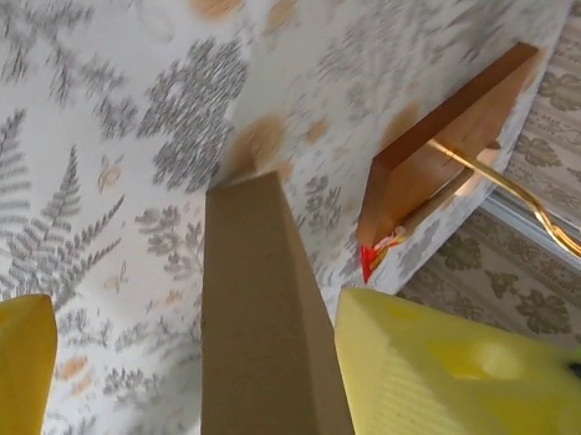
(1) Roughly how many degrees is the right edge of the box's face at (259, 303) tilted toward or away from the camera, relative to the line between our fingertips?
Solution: Toward by 16 deg.
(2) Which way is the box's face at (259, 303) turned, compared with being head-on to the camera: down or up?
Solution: Up.
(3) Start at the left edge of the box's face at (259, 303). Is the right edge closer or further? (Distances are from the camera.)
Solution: Closer.
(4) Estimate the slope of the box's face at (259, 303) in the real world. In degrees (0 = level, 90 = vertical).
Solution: 71 deg.
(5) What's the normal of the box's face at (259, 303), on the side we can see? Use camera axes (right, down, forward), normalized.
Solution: x=-0.18, y=-0.74, z=-0.65
